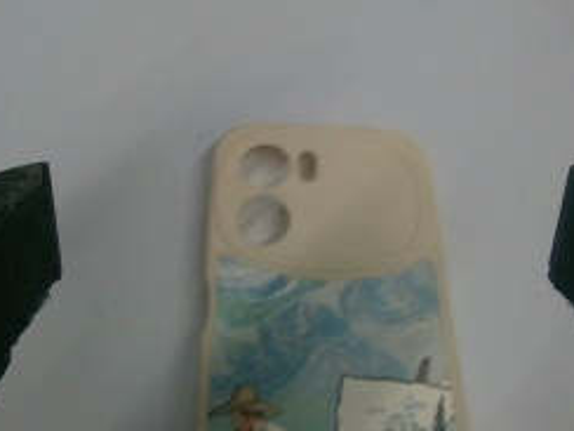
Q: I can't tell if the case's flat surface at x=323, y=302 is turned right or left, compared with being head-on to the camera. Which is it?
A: right
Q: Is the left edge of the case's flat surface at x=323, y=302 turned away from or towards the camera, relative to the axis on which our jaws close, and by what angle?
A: 3 deg towards
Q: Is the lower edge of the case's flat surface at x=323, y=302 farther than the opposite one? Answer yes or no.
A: no
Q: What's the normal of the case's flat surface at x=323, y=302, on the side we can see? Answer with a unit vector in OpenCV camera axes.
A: [0.10, -0.39, -0.92]
